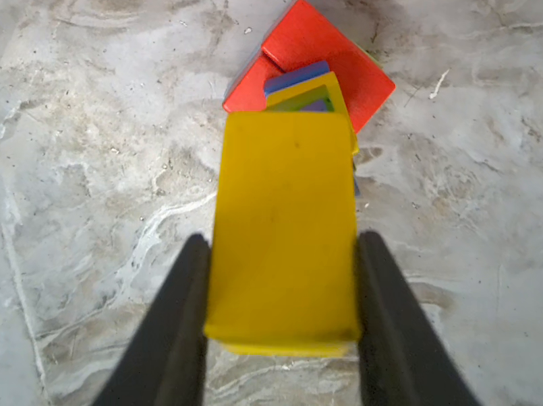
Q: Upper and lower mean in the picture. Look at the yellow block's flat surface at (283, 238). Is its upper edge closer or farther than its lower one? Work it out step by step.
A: Normal (right, down, forward): [-0.03, -0.28, -0.96]
Result: Farther.
